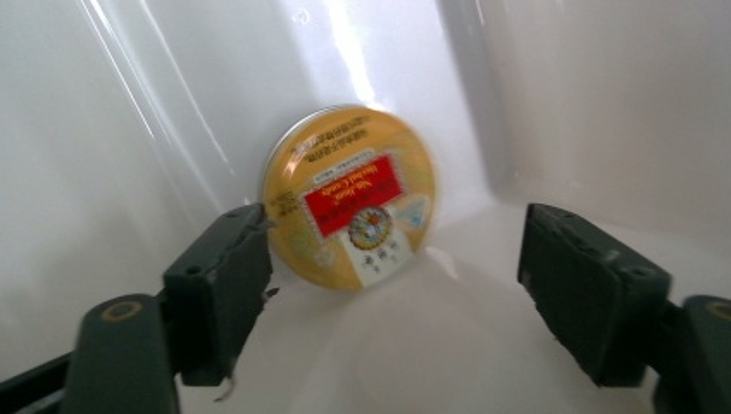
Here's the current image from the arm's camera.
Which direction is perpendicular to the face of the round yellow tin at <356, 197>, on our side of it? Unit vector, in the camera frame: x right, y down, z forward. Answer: x=0.26, y=0.24, z=-0.94
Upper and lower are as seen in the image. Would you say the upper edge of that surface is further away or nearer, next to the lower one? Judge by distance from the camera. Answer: Nearer
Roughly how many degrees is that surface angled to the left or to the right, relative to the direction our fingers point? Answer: 15 degrees right
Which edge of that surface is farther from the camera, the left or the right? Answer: Right
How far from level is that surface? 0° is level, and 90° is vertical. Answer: 5 degrees
